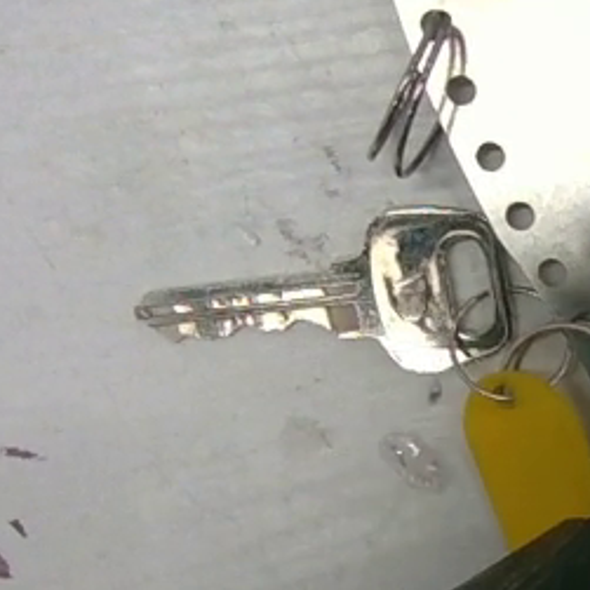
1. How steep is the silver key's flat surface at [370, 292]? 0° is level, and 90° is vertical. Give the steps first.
Normal (right, down, forward): [-0.25, 0.10, -0.96]
Up: [-0.26, 0.10, -0.96]
Result: 0°.
